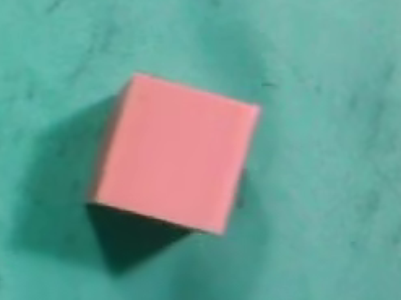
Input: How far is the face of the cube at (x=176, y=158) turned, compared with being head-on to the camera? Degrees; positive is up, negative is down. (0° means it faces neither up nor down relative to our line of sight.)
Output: 8
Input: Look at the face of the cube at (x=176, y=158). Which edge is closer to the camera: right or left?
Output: the left edge
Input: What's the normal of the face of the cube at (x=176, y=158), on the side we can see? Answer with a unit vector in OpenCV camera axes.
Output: (0.22, -0.14, -0.97)
